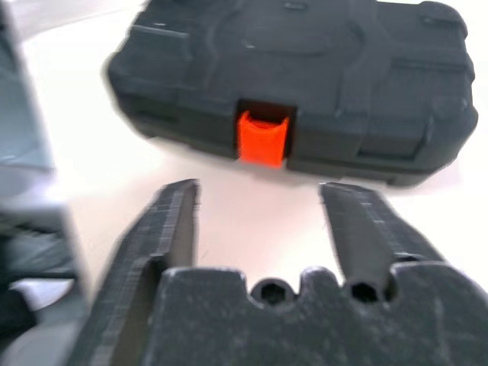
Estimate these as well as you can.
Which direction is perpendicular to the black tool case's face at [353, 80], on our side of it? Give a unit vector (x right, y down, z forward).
x=0.02, y=-0.44, z=-0.90
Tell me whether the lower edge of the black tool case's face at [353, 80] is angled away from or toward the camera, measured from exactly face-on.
toward the camera
